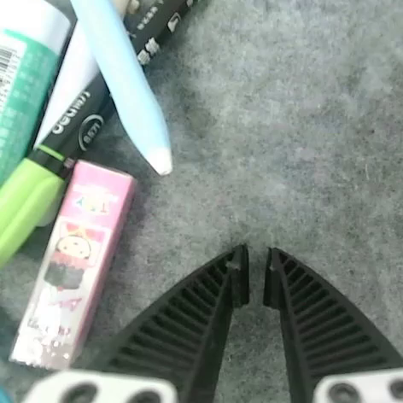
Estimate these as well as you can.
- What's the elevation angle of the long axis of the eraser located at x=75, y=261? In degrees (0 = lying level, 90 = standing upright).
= 3°.
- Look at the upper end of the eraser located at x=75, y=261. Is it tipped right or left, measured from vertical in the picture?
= Right.
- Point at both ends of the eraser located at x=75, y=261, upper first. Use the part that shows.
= x=106, y=166 and x=42, y=368
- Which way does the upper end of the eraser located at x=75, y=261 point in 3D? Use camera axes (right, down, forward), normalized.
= (0.28, -0.96, 0.00)
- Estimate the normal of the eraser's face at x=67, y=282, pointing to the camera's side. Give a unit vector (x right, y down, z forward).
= (-0.04, -0.01, -1.00)
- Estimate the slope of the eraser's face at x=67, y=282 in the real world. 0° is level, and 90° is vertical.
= 3°.
